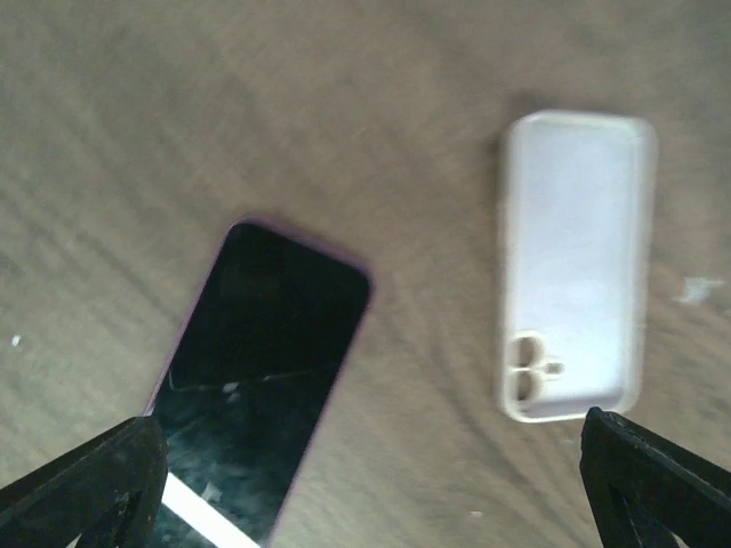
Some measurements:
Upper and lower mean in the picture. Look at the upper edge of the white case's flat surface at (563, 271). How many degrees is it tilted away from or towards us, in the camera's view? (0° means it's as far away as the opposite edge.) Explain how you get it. Normal (right, down, forward): x=0.20, y=0.07, z=-0.98
Result: 4° towards.
